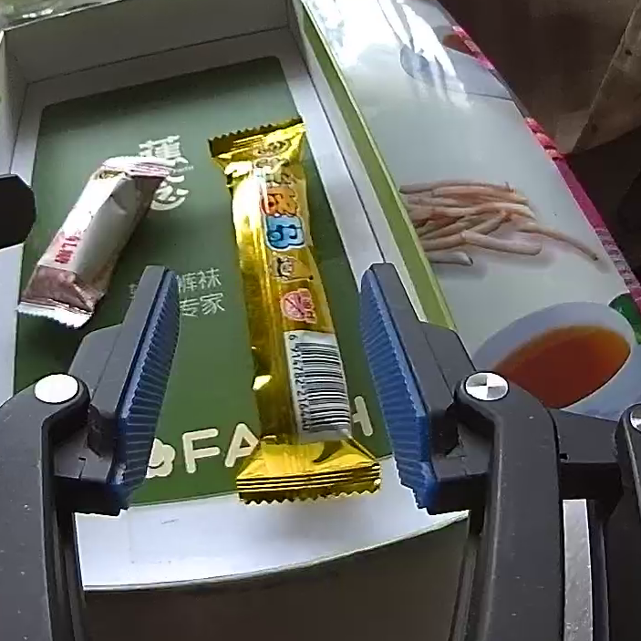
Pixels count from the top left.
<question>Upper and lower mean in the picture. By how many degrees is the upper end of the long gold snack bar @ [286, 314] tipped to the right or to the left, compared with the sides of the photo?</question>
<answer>9° to the left</answer>
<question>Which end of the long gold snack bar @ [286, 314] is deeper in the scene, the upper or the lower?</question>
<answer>The upper end</answer>
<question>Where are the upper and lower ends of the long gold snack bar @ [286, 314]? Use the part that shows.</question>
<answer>[255, 126] and [318, 500]</answer>
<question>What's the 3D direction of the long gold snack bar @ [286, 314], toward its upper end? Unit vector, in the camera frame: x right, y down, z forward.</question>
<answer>x=-0.18, y=-0.89, z=0.41</answer>
